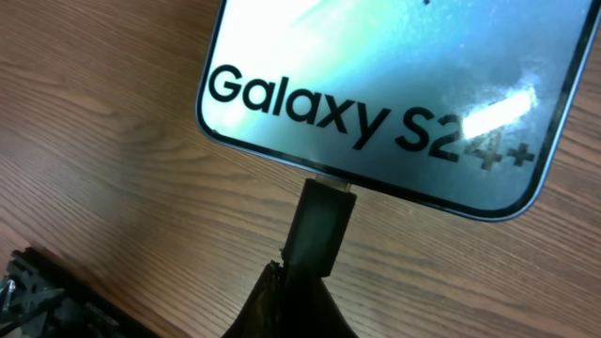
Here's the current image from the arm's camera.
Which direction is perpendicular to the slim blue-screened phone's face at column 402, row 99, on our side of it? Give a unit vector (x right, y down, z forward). x=-0.24, y=-0.01, z=-0.97
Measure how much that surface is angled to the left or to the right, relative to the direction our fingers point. Left by 15 deg
